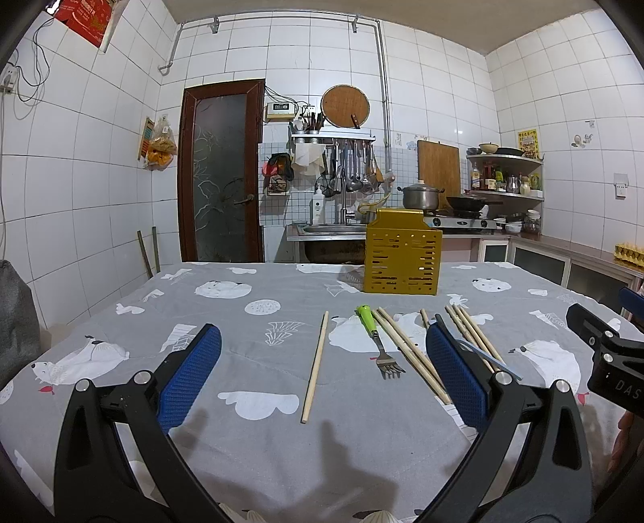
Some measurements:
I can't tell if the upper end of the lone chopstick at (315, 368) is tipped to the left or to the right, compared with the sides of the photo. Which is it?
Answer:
right
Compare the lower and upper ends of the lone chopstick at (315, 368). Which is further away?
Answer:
upper
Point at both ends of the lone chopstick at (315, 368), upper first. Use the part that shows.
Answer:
(327, 311) and (303, 423)
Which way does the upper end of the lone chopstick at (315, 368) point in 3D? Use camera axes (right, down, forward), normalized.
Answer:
[0.11, -0.23, 0.97]
